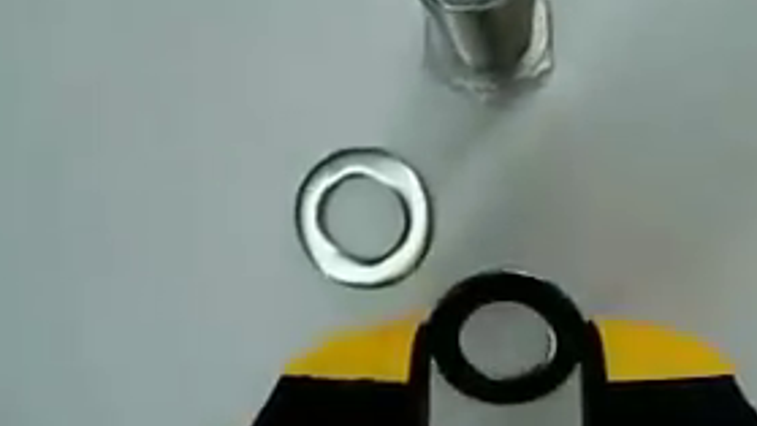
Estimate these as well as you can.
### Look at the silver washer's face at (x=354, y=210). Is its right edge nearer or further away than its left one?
Nearer

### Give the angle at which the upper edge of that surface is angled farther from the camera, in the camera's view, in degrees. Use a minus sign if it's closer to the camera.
-7

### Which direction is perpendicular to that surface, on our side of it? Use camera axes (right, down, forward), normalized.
x=-0.22, y=0.13, z=-0.97

